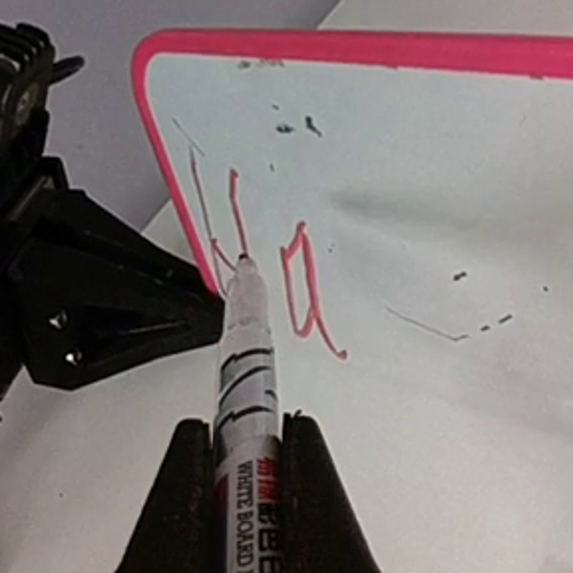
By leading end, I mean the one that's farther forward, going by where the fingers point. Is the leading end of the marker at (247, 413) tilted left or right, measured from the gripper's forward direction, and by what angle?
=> 0°.
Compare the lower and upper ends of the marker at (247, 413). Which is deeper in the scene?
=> Upper.
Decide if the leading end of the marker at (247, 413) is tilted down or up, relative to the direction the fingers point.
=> Down.
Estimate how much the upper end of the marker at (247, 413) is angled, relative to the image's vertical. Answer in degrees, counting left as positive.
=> 0
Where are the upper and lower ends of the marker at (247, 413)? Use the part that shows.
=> (247, 255) and (247, 572)
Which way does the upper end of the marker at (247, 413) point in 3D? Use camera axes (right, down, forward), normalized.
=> x=-0.05, y=-0.44, z=0.90
